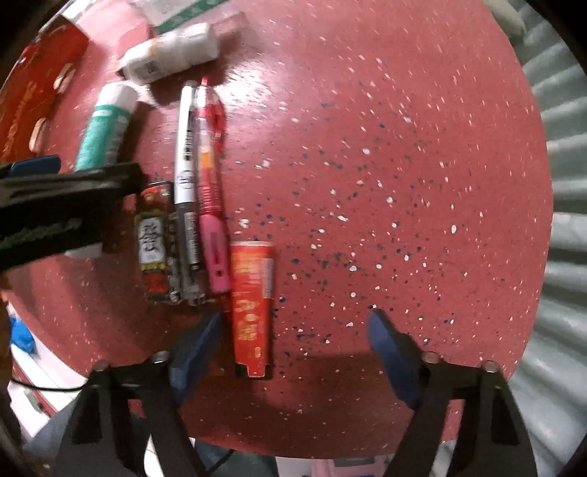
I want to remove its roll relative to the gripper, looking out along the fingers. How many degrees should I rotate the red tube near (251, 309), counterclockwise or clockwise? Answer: Turn it 3 deg CCW
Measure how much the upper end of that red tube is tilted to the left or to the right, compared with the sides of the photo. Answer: 0 deg
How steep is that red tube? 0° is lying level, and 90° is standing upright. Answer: 1 deg
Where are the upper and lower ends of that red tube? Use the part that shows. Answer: (252, 240) and (253, 378)
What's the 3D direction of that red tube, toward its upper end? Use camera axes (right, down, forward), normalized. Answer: [0.05, -1.00, -0.05]
